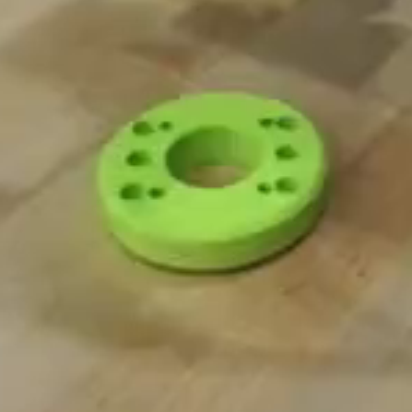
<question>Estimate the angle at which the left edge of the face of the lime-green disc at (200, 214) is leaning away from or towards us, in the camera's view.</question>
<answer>away by 7°</answer>
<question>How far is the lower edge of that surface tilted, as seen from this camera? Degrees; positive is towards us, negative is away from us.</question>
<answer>45</answer>
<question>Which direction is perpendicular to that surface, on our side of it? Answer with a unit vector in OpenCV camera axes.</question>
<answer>(-0.08, -0.72, -0.69)</answer>
